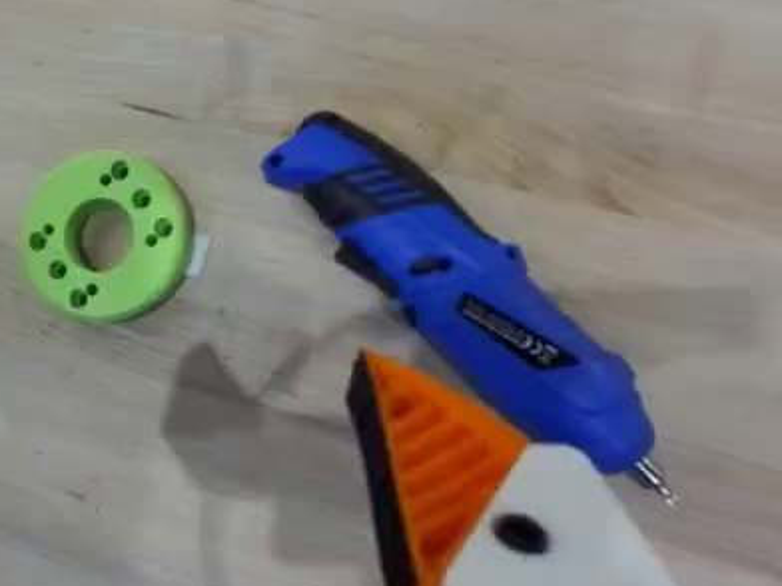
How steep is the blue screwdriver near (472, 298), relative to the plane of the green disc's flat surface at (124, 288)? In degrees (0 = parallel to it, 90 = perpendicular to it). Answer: 0 degrees
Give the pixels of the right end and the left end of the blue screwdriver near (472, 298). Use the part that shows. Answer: (678, 501) and (296, 125)
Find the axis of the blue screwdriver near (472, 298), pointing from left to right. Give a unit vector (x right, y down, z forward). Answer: [0.69, 0.73, -0.02]
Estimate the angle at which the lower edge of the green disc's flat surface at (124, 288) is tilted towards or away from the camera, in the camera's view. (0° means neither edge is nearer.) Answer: 5 degrees towards
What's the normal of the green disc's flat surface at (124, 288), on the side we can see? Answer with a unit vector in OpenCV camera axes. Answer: [0.04, -0.08, -1.00]
